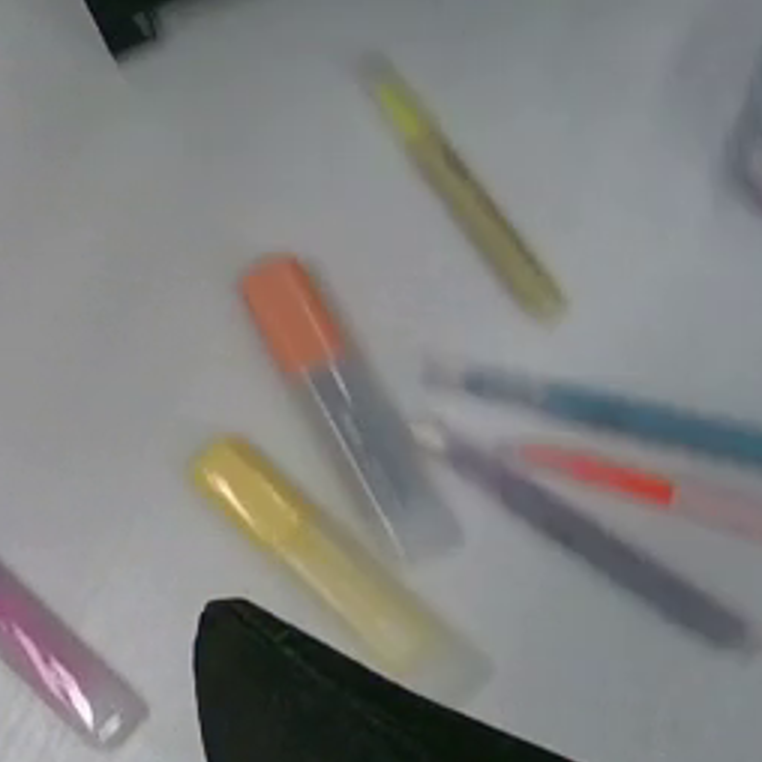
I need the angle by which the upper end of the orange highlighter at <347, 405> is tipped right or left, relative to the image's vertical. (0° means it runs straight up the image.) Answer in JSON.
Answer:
{"direction": "left", "degrees": 31}
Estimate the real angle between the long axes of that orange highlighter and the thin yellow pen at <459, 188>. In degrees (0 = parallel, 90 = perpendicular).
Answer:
7°
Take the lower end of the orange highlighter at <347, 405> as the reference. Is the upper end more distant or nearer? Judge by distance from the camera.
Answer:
More distant
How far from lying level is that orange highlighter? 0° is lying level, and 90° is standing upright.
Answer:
6°
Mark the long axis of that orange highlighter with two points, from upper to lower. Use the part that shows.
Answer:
<261, 260> and <435, 554>
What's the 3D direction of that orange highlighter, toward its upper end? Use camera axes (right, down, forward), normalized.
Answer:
x=-0.49, y=-0.86, z=0.15
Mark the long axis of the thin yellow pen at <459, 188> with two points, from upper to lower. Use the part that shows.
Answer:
<365, 59> and <553, 320>
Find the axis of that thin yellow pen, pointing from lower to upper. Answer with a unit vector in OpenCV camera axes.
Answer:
x=-0.49, y=-0.83, z=0.27
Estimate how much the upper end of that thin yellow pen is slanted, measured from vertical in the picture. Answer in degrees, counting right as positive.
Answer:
-36
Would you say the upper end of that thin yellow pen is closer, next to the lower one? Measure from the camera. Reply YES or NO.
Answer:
NO
